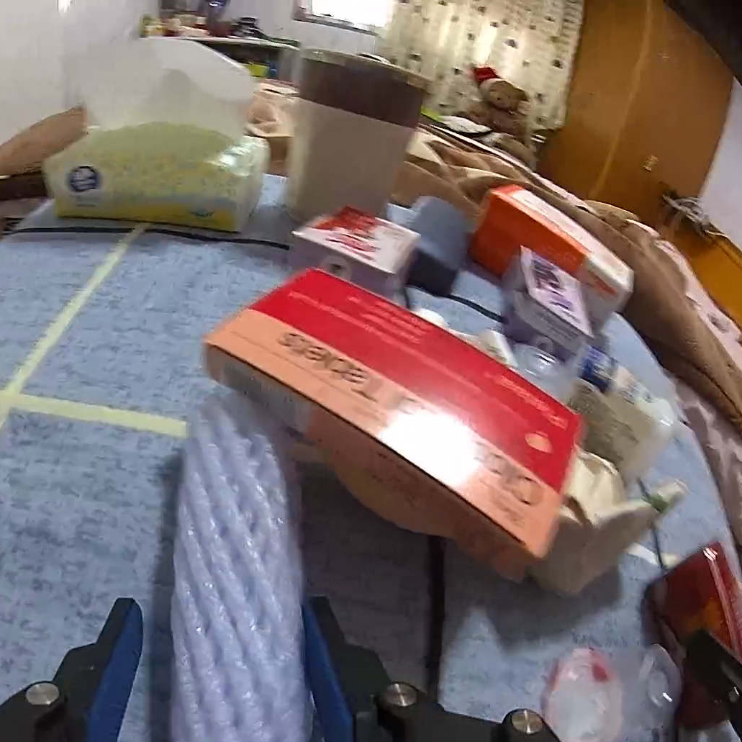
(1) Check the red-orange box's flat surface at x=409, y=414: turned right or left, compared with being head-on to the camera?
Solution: right
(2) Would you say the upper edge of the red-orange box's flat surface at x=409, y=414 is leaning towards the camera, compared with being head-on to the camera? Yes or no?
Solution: no
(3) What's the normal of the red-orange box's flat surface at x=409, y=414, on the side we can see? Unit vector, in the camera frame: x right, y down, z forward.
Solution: (0.19, -0.72, -0.66)
